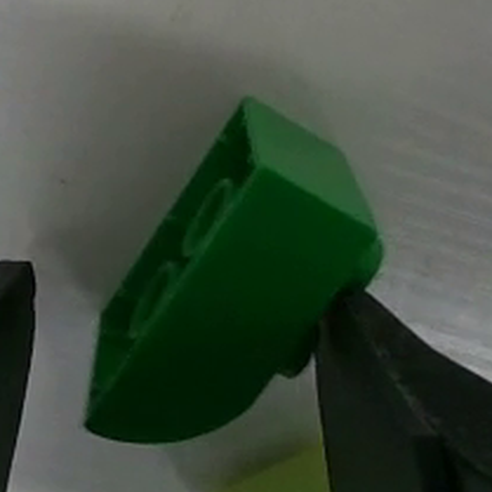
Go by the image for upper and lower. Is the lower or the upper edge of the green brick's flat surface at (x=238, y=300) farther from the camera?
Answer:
Lower.
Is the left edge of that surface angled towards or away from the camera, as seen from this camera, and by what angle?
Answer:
1° away.
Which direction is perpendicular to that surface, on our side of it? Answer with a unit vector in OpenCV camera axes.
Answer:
[0.00, 0.47, -0.88]
